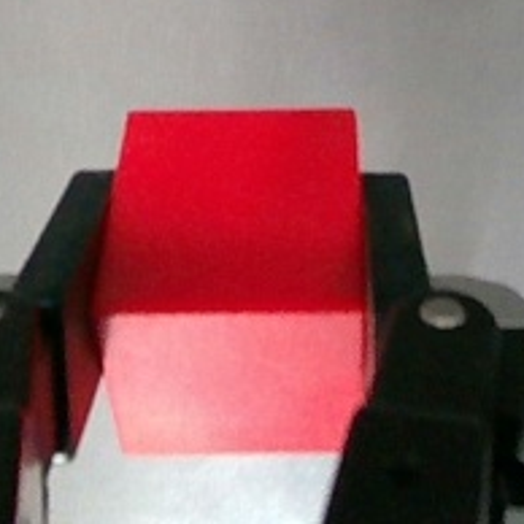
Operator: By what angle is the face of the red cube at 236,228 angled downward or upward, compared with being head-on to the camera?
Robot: 39 degrees up
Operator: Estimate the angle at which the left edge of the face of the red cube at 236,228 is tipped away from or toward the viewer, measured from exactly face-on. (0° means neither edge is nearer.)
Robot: 7 degrees away
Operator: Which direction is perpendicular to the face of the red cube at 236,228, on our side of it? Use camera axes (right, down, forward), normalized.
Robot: [-0.08, -0.60, -0.80]
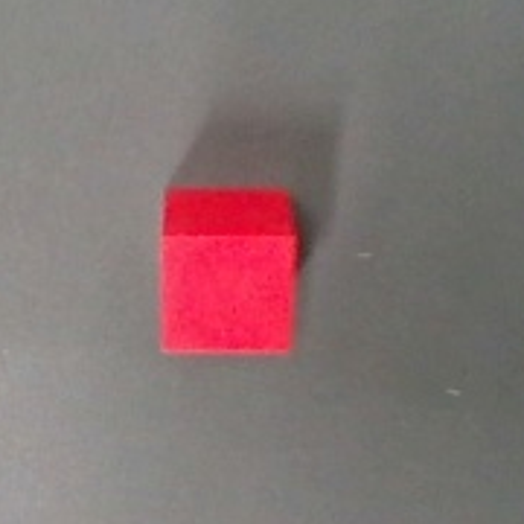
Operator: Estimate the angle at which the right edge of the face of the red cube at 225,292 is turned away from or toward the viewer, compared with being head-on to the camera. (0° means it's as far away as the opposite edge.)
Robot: 4 degrees toward
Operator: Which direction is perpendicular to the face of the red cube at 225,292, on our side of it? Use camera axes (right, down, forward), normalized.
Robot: [-0.03, 0.34, -0.94]
